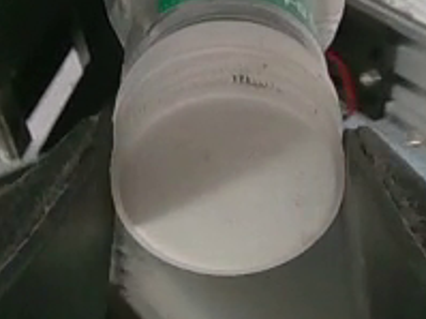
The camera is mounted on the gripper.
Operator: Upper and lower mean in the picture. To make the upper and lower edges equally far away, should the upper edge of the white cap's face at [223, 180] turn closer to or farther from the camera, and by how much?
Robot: turn it farther from the camera by 36°
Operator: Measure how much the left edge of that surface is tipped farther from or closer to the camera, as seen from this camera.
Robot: 0°
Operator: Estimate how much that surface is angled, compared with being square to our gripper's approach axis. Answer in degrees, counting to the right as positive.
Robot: 1
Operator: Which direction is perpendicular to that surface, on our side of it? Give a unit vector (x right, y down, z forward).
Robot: (-0.02, 0.57, -0.82)
